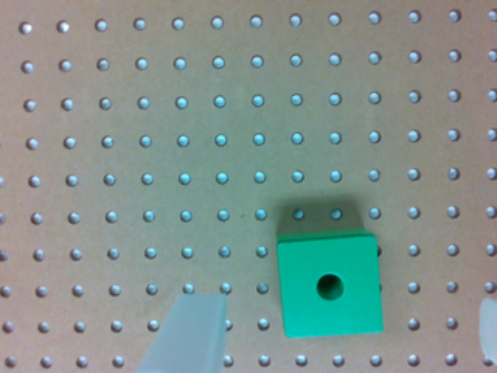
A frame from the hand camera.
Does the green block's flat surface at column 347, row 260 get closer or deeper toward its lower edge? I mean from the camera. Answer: deeper
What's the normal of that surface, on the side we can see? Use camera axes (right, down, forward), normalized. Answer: x=-0.03, y=0.10, z=-0.99
